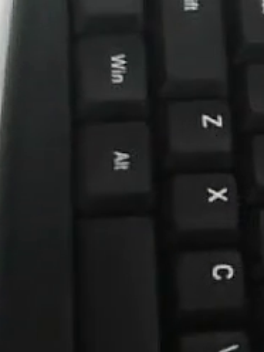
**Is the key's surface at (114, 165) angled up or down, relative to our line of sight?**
up

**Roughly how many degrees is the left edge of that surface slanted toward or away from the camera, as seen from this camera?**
15 deg away

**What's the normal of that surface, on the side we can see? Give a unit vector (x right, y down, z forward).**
(-0.21, -0.42, -0.88)

